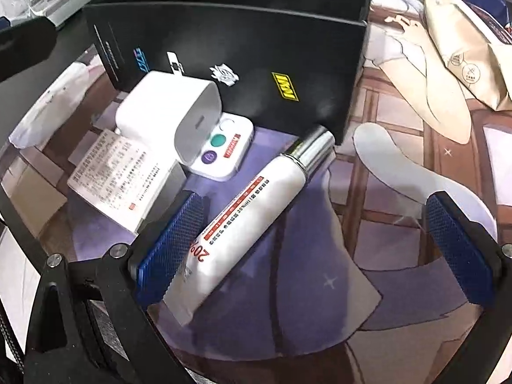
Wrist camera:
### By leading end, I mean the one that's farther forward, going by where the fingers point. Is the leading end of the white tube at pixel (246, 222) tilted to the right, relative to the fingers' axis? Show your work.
Ends: upper (326, 129); lower (165, 311)
Axis, lower to upper (right, down, forward): x=0.65, y=-0.72, z=0.24
Fingers: x=0.20, y=-0.50, z=0.84
Result: yes

